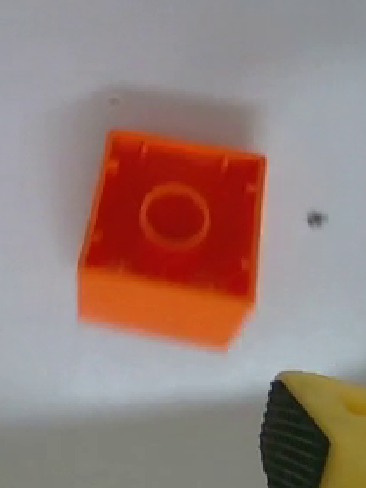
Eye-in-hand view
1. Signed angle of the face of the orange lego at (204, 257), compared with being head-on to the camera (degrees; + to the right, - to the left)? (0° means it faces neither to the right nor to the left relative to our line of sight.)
5
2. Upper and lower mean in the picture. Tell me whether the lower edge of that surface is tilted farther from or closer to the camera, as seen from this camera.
closer to the camera
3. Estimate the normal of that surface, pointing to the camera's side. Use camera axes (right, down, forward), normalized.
(0.06, -0.38, -0.92)
